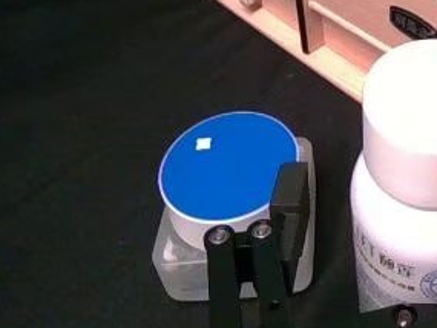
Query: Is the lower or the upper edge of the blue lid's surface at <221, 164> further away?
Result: the upper edge
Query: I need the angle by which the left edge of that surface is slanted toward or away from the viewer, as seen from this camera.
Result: away from the viewer by 14 degrees
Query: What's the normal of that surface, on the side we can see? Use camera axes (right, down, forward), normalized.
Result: (-0.20, -0.62, -0.76)
